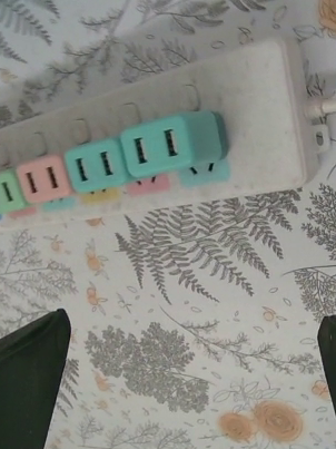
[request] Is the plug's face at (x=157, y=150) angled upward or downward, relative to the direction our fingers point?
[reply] upward
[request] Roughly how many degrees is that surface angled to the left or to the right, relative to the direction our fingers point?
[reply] 27° to the left
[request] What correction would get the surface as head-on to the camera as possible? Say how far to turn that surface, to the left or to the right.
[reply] turn it 29° to the right
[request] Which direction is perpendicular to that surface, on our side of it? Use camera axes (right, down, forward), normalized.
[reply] x=-0.47, y=0.25, z=-0.85
